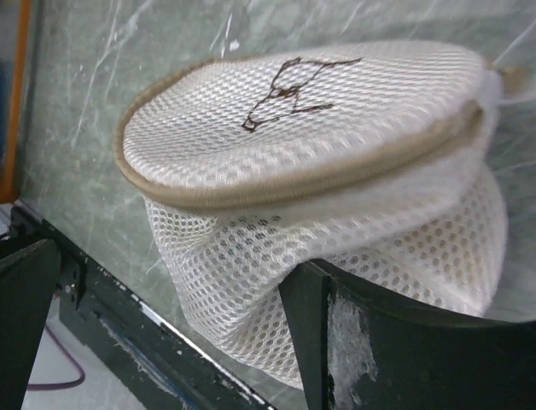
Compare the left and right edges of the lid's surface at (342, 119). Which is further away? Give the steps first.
Normal (right, down, forward): x=-0.21, y=-0.74, z=-0.64
Result: left
